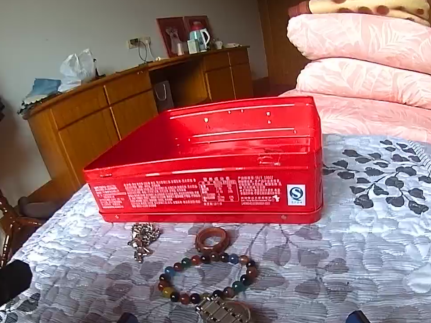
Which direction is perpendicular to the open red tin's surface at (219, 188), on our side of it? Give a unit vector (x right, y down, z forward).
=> x=-0.28, y=0.42, z=-0.86
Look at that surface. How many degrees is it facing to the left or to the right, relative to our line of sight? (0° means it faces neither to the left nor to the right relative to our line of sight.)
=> 18° left
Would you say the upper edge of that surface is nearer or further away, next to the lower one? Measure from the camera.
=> nearer
